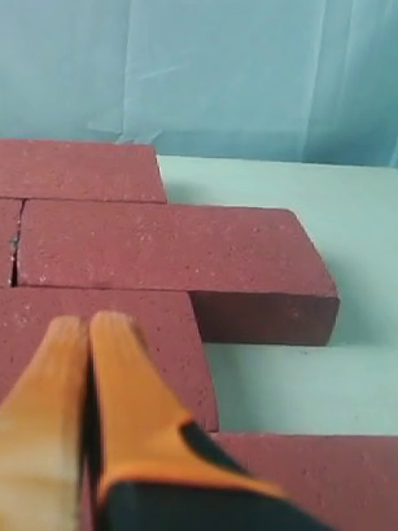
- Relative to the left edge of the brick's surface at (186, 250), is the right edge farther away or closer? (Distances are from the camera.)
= farther away
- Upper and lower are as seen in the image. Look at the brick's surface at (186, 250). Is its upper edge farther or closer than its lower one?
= farther
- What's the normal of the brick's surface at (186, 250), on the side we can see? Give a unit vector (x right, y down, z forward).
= [0.14, -0.80, -0.59]
